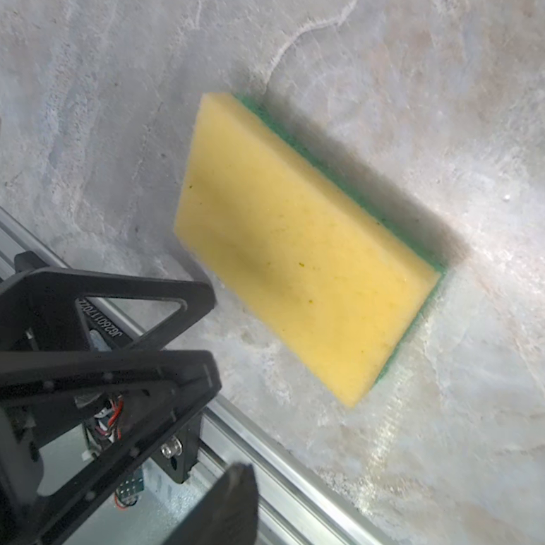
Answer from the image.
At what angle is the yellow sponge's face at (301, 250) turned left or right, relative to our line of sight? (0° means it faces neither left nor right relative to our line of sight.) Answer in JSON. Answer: {"direction": "left", "degrees": 43}
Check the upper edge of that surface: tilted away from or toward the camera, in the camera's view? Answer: Toward
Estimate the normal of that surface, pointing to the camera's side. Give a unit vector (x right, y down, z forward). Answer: [-0.68, 0.33, -0.65]
